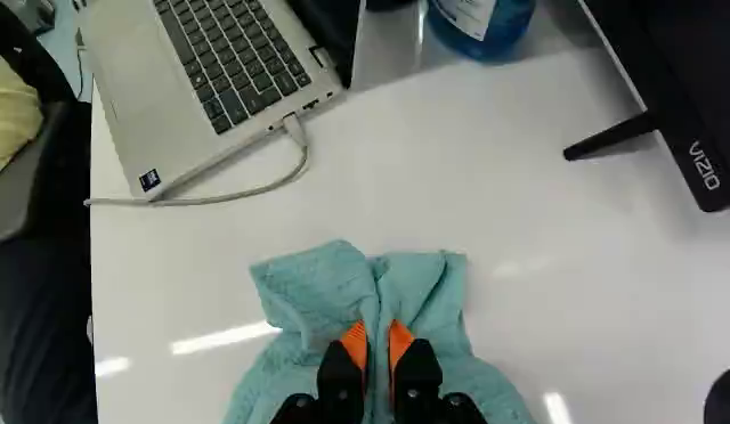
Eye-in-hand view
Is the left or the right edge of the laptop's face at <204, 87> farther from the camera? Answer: Left.
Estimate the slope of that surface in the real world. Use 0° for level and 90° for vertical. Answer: 1 deg.
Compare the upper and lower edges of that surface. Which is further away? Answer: Upper.
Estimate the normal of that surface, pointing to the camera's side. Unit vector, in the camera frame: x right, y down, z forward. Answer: x=-0.13, y=-0.43, z=-0.89
